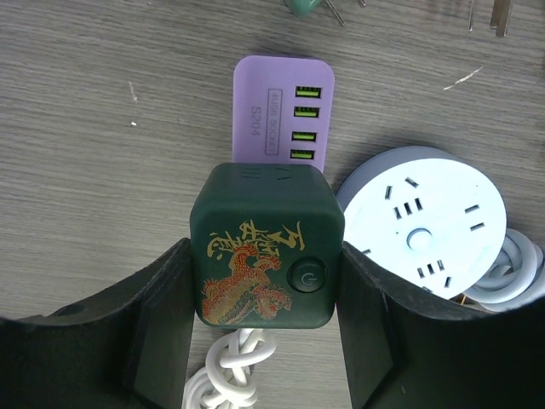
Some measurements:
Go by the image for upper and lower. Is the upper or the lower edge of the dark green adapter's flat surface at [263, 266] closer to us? upper
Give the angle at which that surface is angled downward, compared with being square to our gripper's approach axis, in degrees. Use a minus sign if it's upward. -32
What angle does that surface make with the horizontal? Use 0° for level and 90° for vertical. 7°
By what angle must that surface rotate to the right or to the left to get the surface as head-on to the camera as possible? 0°
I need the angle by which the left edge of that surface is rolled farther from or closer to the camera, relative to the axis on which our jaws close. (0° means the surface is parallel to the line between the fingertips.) 1° closer
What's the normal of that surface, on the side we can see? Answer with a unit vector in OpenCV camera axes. (0.02, 0.32, -0.95)
